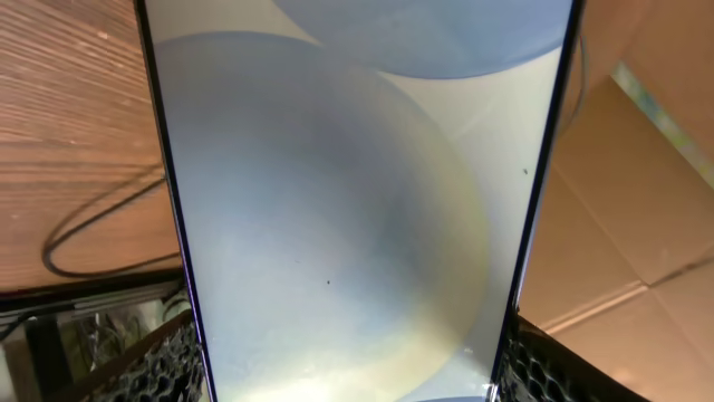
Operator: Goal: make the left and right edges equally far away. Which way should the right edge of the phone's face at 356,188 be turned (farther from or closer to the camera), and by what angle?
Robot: turn it closer to the camera by 2 degrees
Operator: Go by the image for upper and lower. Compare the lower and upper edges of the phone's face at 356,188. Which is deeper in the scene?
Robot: the lower edge
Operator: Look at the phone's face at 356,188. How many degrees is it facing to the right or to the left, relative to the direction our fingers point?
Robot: to the right by 2 degrees
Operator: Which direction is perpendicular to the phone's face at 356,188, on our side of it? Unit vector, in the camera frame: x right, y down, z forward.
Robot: [0.03, 0.35, -0.94]
